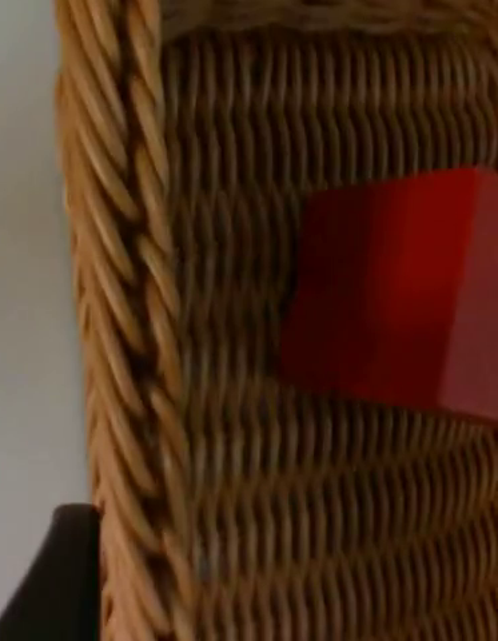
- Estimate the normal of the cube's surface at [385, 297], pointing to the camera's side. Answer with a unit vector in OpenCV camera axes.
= (-0.74, -0.18, -0.65)
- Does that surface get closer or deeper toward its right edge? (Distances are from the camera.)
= closer
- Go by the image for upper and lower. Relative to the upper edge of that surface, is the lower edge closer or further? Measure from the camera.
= closer
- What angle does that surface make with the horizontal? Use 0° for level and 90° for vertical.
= 85 deg
